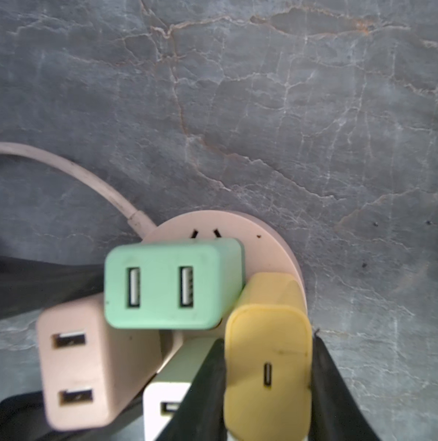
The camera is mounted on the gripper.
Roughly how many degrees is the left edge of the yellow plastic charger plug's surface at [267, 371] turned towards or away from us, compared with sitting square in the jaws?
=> 3° away
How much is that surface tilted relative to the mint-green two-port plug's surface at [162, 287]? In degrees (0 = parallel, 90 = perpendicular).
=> 1°
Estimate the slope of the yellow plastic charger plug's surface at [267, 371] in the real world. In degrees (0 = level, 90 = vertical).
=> 4°
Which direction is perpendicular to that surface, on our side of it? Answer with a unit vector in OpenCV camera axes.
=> (-0.23, -0.06, -0.97)
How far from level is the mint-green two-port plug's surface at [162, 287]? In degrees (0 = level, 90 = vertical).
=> 5°
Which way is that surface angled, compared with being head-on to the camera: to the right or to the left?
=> left
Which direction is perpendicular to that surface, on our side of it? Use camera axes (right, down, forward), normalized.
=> (-0.22, -0.07, -0.97)
